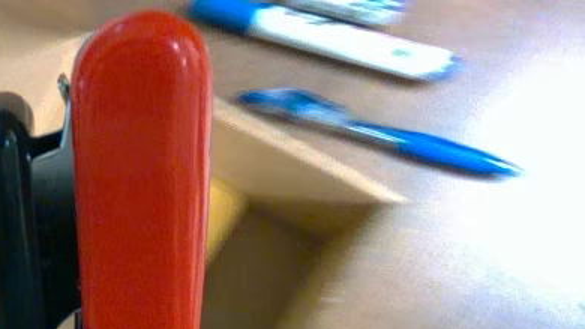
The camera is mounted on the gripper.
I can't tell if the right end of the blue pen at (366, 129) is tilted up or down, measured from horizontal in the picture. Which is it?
Down
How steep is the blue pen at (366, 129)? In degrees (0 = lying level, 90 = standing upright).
2°
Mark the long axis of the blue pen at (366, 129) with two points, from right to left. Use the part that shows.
(516, 178) and (240, 87)
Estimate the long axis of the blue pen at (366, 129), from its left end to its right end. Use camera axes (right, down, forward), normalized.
x=0.93, y=0.37, z=0.02
